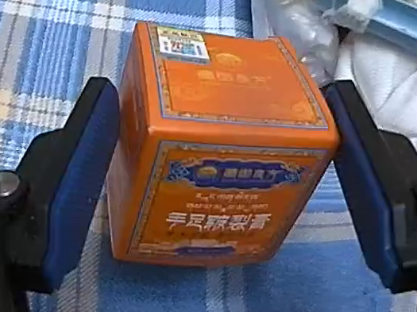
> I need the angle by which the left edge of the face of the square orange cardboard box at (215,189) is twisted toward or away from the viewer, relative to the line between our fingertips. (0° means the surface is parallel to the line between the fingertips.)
8° toward the viewer
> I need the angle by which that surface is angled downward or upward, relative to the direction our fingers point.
7° downward
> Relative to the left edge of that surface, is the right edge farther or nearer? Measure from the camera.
Farther
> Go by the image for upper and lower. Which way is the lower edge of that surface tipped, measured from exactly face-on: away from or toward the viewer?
Away from the viewer
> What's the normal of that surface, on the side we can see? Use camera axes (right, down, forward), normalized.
x=0.12, y=0.70, z=-0.71
